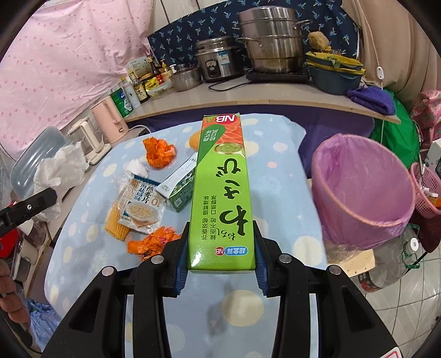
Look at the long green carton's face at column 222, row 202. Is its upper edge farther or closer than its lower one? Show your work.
Normal (right, down, forward): (-0.08, -0.59, -0.80)
Result: Farther.
